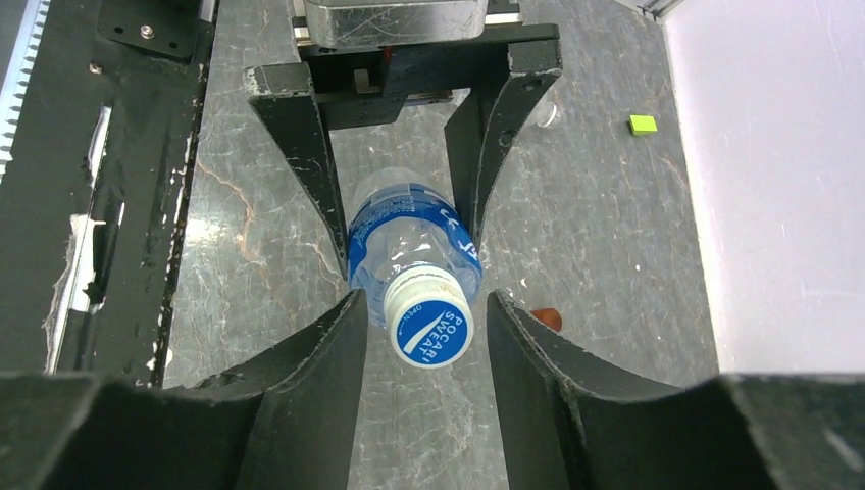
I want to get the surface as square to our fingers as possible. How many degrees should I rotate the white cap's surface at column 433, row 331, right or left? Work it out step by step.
Normal (right, down, forward): x=0.17, y=0.27, z=-0.95
Fingers: x=0.00, y=-0.77, z=0.63
Result: Turn it 12 deg left.

